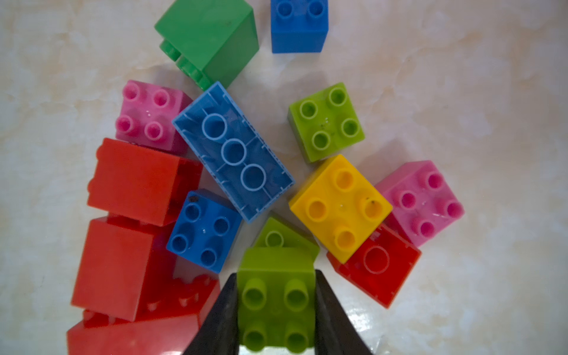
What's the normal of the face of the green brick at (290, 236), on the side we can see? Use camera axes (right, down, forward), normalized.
x=0.14, y=0.14, z=-0.98
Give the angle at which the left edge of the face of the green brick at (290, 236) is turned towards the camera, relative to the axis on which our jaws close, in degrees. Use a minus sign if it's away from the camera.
6
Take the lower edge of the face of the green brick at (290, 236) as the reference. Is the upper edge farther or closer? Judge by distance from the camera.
closer
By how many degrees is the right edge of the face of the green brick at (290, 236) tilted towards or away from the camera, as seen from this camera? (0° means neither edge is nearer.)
10 deg away
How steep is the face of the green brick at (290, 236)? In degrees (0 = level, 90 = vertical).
10 deg
